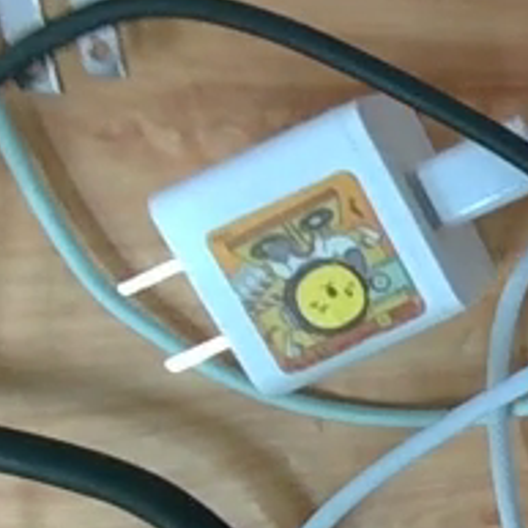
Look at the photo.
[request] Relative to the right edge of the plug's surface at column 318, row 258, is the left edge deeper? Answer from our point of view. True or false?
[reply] true
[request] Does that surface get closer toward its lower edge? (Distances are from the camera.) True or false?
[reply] false
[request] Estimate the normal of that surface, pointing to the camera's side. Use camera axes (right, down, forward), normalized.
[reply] [-0.28, 0.17, -0.94]
